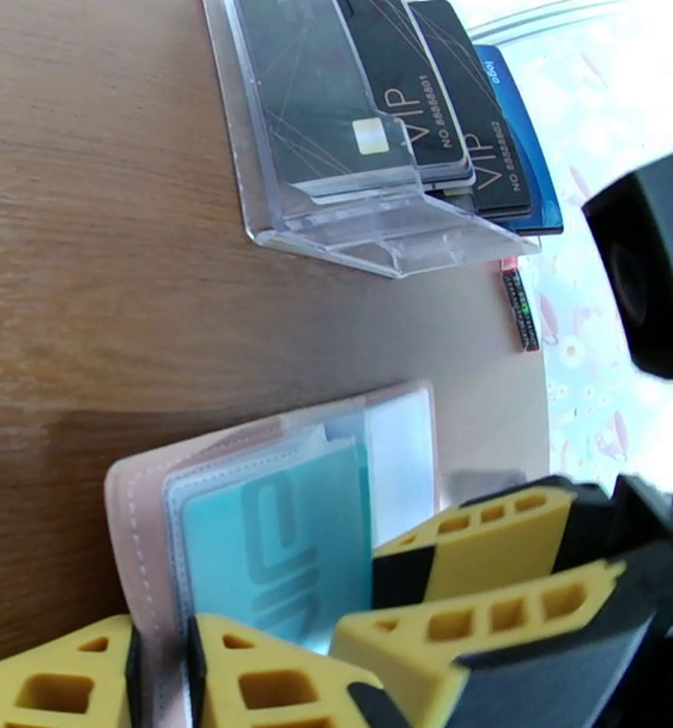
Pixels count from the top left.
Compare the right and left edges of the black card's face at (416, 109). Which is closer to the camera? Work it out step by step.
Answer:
Normal (right, down, forward): [0.13, 0.01, -0.99]
Result: Left
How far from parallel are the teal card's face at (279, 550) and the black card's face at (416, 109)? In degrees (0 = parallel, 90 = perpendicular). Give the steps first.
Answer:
Normal (right, down, forward): [0.75, -0.18, -0.63]
Other normal: [0.13, 0.01, -0.99]
Result: 44 degrees
